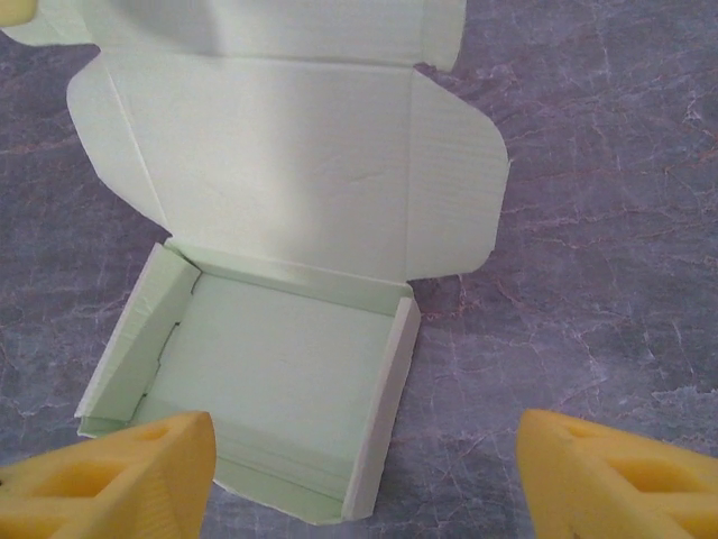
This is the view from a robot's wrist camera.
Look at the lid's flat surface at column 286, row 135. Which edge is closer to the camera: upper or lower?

Upper.

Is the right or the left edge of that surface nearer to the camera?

Right.

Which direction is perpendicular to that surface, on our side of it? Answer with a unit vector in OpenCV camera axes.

[-0.34, 0.64, -0.69]

